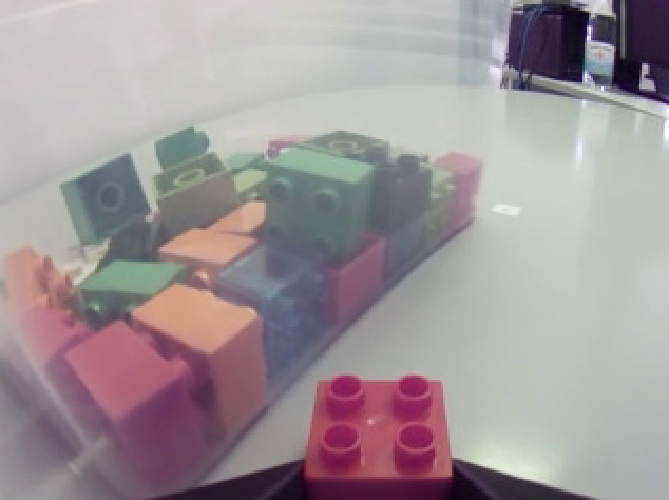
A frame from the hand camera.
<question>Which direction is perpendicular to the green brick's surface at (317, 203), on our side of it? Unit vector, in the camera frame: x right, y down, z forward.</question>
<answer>x=0.81, y=0.29, z=-0.51</answer>
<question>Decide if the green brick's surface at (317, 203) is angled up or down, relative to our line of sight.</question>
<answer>down</answer>
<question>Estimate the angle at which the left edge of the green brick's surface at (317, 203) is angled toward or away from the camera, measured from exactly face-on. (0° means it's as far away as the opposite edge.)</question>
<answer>toward the camera by 55 degrees</answer>
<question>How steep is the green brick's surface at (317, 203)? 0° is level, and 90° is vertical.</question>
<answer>85 degrees</answer>
